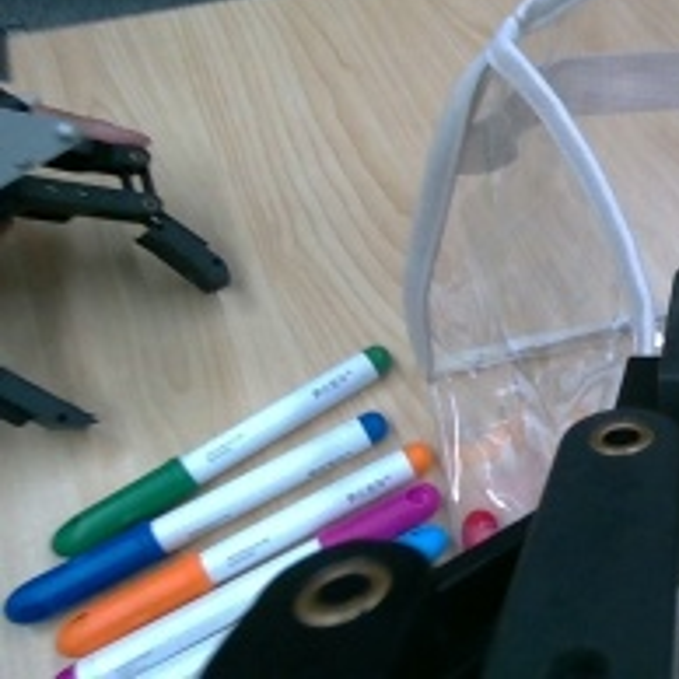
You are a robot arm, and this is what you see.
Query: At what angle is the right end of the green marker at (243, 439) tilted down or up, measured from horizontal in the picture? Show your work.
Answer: Ends: right (389, 354); left (55, 549)
Result: Up by 30 degrees
